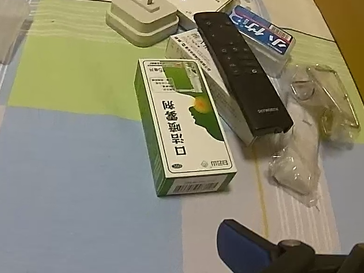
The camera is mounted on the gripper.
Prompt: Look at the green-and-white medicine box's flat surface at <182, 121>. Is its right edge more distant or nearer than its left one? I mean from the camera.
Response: more distant

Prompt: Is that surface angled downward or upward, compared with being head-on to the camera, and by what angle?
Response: 38° upward

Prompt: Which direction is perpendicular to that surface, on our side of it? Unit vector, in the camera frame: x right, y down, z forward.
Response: [0.26, -0.56, -0.79]

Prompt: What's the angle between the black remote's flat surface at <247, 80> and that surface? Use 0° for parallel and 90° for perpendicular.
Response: 5°

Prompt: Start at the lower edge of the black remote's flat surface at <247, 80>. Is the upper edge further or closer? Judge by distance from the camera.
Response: further

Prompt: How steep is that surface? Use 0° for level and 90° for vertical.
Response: 5°

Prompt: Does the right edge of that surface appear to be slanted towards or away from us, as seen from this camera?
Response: away from us

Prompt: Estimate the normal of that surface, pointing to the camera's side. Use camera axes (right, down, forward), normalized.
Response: [0.18, -0.60, -0.78]

